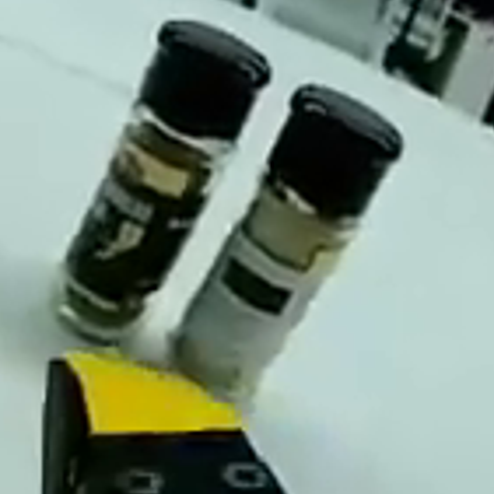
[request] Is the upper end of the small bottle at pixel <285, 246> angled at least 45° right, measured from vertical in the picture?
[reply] Nope.
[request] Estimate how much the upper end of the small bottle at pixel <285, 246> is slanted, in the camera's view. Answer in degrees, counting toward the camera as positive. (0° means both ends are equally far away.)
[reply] 19
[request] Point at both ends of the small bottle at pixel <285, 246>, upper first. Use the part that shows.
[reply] <362, 105> and <194, 378>
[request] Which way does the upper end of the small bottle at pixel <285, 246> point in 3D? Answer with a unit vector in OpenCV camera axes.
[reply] (0.49, -0.80, -0.35)
